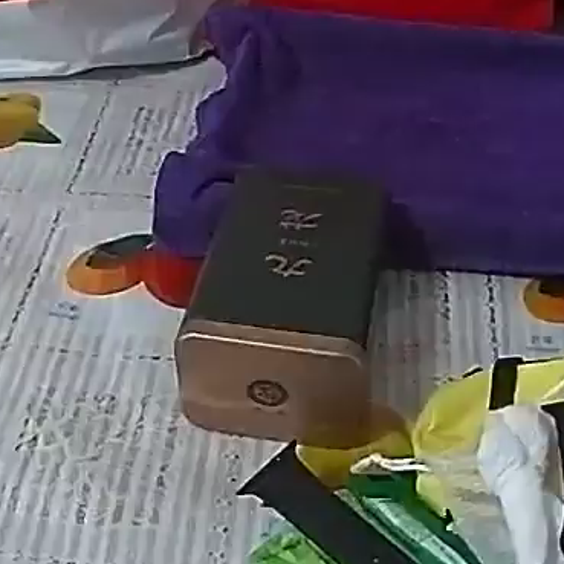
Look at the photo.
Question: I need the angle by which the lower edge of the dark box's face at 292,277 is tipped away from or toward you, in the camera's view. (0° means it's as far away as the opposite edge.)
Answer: 47 degrees toward

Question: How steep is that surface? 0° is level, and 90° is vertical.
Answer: 1 degree

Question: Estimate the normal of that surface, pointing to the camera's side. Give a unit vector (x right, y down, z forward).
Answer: x=-0.01, y=-0.72, z=-0.69

